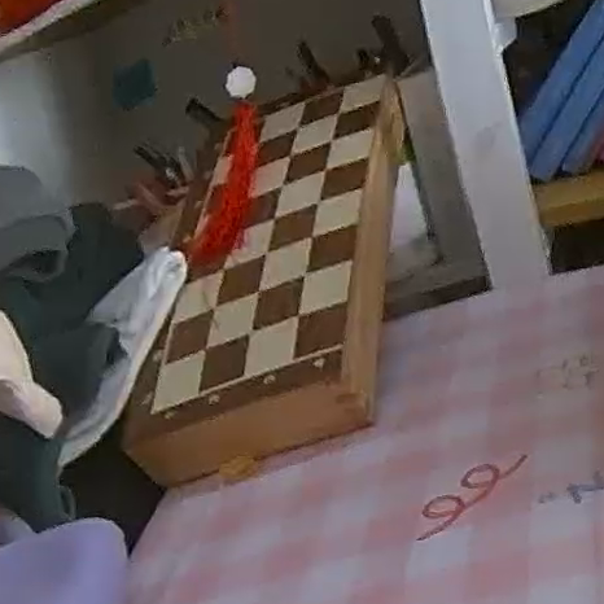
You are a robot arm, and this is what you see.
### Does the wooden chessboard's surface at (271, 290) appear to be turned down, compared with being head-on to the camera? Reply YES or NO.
NO

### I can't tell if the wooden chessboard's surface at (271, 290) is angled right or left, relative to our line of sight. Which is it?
Left.

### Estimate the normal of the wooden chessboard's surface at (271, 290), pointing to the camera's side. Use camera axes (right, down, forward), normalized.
[-0.45, -0.65, -0.62]

